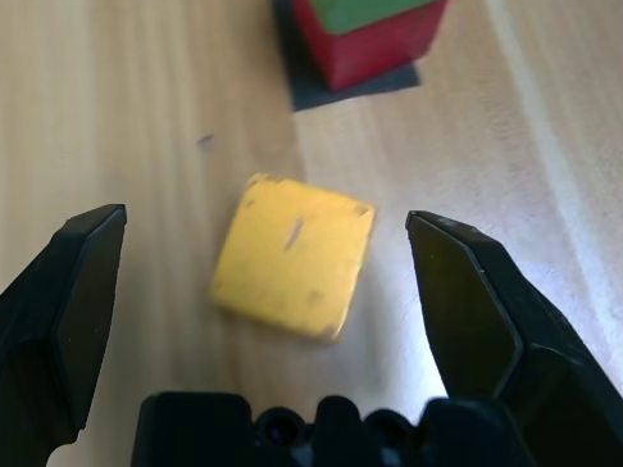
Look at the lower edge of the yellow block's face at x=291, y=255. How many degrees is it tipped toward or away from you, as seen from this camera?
11 degrees toward
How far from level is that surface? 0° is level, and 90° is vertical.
1 degree
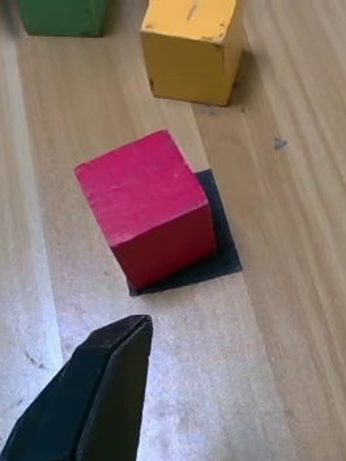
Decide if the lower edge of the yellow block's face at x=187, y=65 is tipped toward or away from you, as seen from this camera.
Away
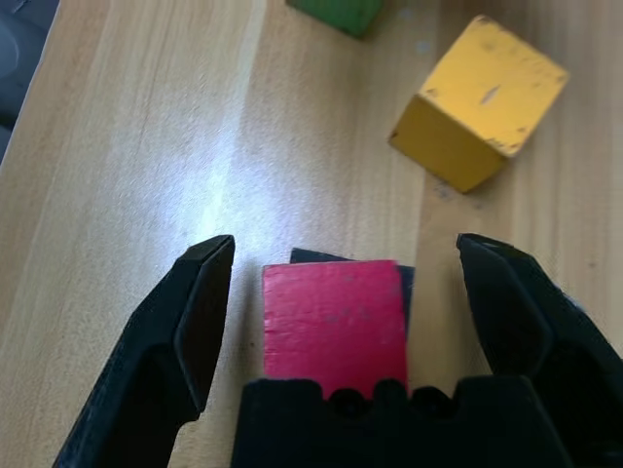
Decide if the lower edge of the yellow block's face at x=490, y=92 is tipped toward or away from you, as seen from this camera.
Toward
